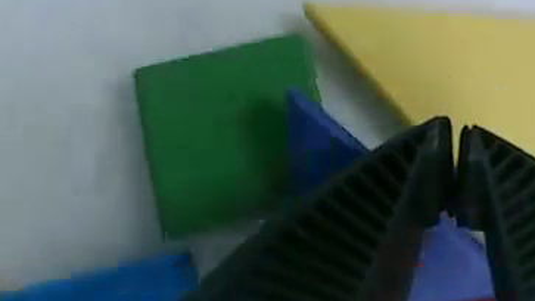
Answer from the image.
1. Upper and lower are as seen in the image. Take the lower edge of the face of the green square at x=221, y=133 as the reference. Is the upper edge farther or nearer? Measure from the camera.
farther
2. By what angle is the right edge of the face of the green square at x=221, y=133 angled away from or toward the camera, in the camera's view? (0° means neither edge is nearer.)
9° toward the camera
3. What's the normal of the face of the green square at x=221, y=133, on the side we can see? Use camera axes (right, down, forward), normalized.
[-0.10, -0.11, -0.99]
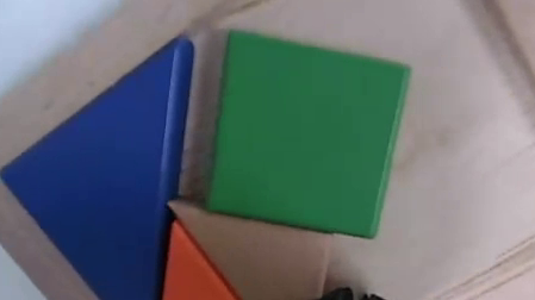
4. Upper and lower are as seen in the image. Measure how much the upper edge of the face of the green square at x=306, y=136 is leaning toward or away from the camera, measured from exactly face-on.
4° toward the camera
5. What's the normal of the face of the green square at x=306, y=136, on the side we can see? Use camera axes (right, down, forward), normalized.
[-0.15, 0.09, -0.98]
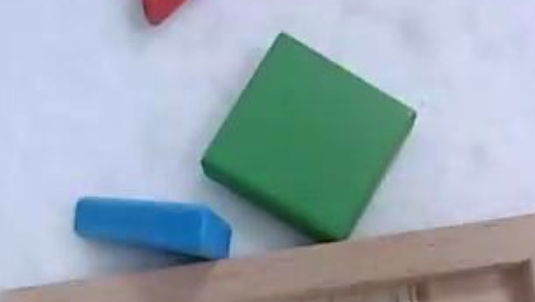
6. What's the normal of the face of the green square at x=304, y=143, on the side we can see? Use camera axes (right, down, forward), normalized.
[-0.05, -0.38, -0.93]
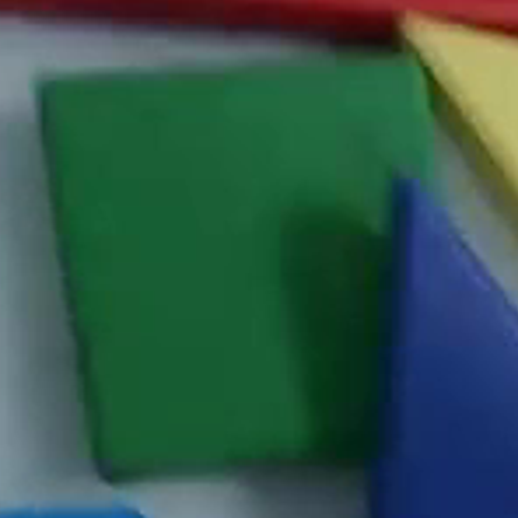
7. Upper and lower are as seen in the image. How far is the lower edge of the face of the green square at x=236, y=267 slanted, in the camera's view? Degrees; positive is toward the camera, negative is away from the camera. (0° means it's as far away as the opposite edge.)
15
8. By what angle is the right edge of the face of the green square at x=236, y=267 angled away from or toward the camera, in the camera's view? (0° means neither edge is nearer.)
1° toward the camera
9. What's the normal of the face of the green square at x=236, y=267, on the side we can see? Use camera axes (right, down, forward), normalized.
[-0.01, -0.26, -0.97]
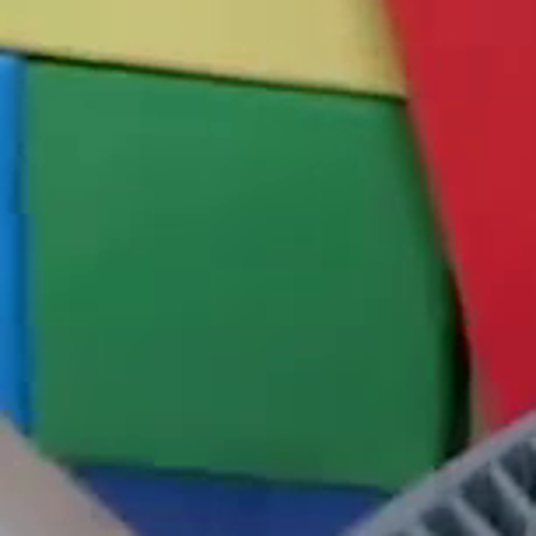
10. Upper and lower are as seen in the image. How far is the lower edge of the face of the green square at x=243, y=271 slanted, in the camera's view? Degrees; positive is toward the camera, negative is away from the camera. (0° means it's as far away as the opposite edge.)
-25
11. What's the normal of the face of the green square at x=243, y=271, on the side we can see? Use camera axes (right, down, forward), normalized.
[-0.26, 0.40, -0.88]
